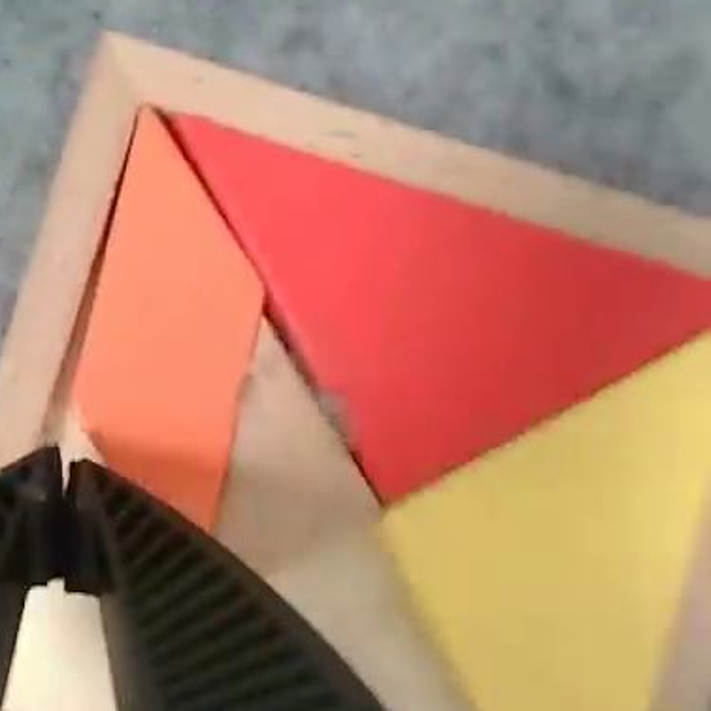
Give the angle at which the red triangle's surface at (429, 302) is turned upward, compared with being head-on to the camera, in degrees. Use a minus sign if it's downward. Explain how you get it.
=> Normal (right, down, forward): [0.30, -0.07, -0.95]
Result: 8
